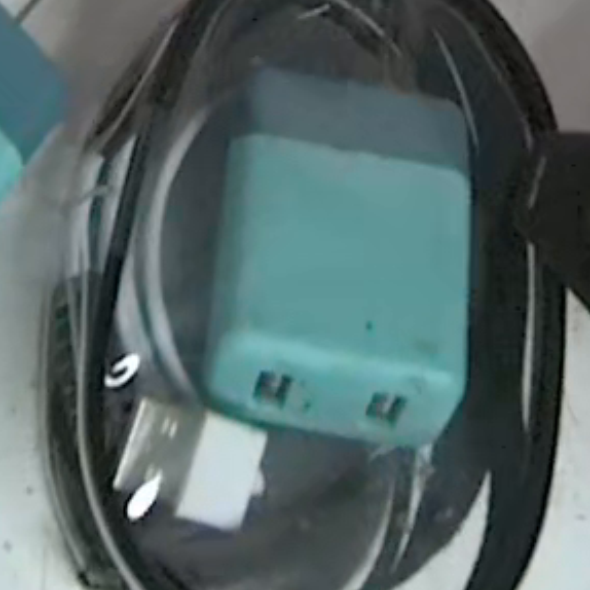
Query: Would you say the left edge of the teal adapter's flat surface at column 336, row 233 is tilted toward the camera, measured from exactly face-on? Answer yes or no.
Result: Yes.
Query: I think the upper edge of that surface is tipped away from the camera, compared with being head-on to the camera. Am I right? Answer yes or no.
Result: Yes.
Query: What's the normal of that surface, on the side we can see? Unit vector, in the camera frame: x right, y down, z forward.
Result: x=0.32, y=-0.27, z=-0.91
